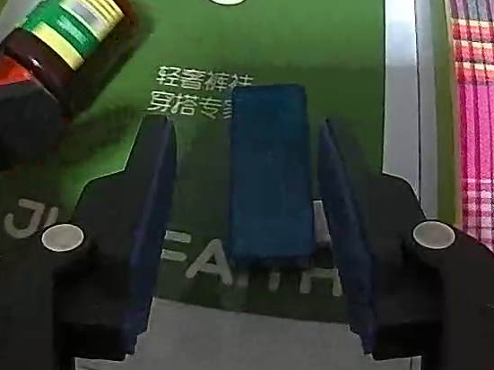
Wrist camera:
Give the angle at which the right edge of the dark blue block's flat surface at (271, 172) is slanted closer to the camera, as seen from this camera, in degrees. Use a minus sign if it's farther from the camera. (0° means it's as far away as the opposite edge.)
3

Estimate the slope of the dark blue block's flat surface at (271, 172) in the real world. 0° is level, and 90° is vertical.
2 deg.

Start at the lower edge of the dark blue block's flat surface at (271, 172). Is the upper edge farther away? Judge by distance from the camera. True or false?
True.

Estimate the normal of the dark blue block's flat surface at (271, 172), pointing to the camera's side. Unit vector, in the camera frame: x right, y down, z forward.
(-0.08, -0.40, -0.91)

